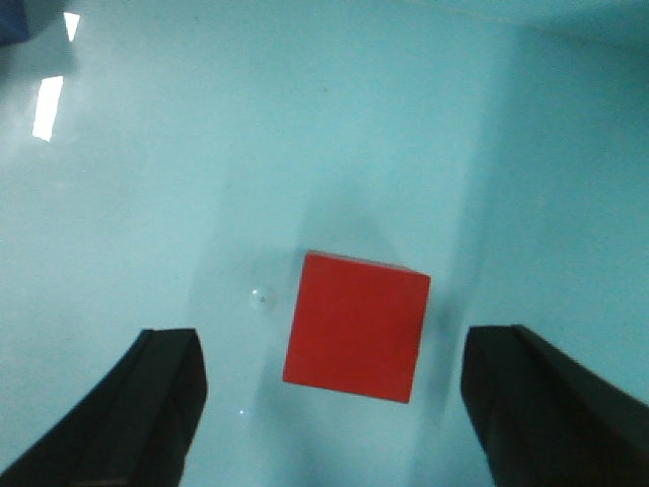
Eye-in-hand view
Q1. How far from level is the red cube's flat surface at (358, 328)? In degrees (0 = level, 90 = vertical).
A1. 3°

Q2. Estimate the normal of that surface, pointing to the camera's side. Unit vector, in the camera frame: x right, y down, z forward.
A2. [0.02, -0.04, -1.00]

